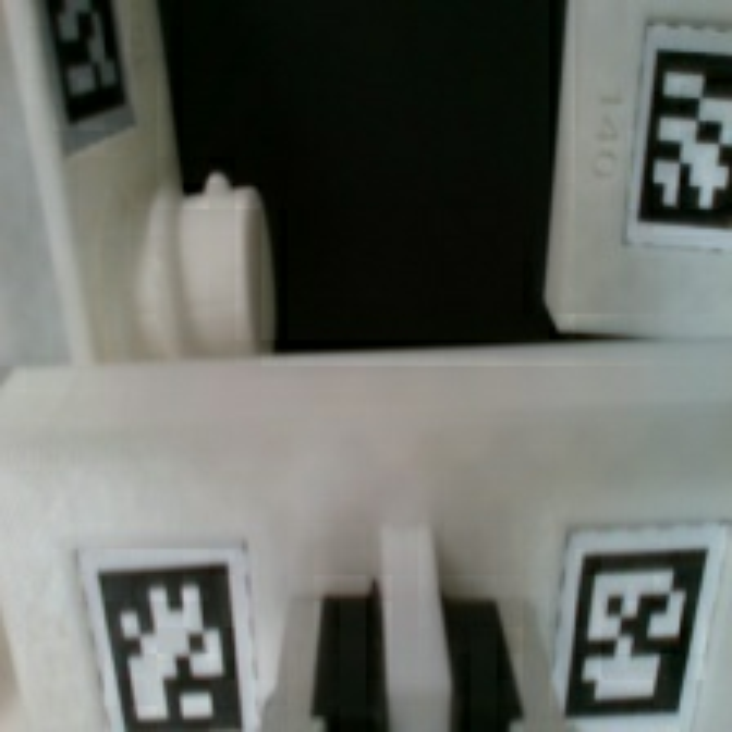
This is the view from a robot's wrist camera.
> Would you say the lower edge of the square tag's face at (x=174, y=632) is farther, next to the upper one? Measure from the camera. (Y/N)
Y
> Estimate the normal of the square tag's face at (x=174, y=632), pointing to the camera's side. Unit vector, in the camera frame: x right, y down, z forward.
[0.03, 0.41, -0.91]
